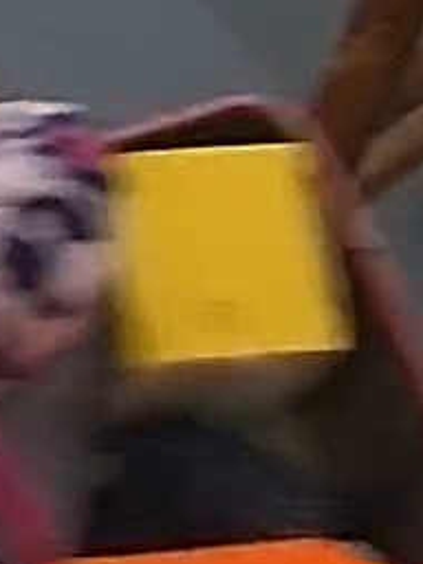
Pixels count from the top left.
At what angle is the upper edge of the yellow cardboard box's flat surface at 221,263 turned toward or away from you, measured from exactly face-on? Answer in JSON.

{"direction": "away", "degrees": 27}

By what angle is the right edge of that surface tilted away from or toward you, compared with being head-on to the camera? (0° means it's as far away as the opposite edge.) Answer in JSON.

{"direction": "away", "degrees": 18}

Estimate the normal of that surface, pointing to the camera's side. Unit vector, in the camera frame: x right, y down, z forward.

[0.28, -0.42, -0.86]

